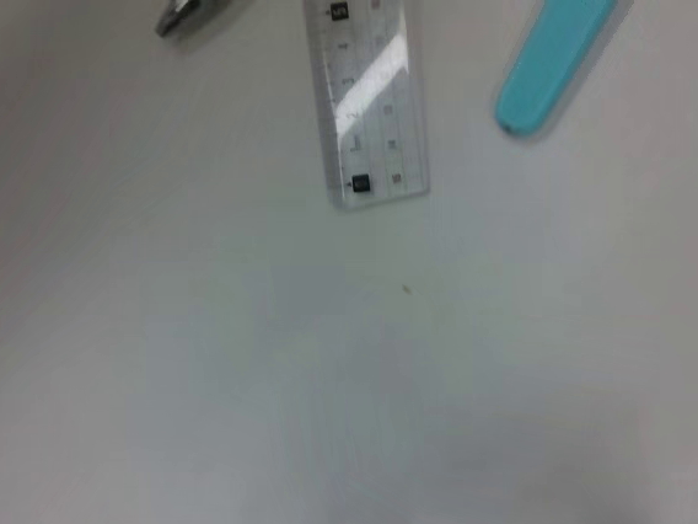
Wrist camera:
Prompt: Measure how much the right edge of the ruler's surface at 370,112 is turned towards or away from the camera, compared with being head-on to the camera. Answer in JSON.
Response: {"direction": "towards", "degrees": 8}

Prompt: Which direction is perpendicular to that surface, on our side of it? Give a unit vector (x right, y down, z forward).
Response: x=-0.16, y=-0.04, z=-0.99

